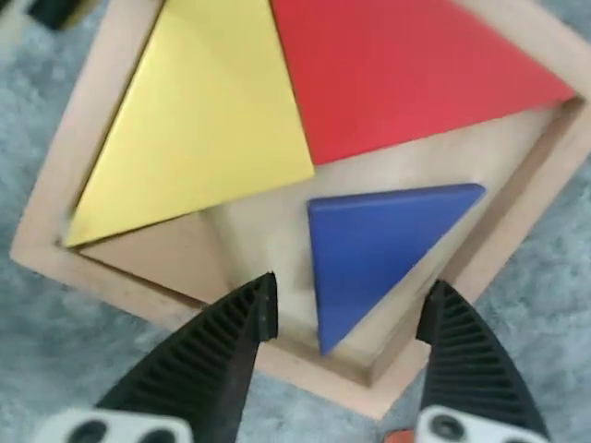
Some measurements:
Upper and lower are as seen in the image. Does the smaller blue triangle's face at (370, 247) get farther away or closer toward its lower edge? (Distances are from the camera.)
Farther away.
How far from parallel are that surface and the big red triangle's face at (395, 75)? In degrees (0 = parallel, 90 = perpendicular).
5 degrees.
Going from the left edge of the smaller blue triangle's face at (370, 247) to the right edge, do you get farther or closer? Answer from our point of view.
Farther.
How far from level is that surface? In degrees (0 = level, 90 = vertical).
6 degrees.
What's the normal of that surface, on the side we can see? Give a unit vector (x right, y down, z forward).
(0.07, 0.39, -0.92)
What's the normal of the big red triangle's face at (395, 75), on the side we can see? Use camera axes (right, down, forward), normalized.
(0.05, 0.32, -0.95)
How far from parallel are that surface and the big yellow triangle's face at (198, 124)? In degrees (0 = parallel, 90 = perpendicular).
4 degrees.
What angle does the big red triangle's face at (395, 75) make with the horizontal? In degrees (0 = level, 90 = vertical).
2 degrees.
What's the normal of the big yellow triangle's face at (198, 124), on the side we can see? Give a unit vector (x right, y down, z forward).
(-0.02, 0.30, -0.95)
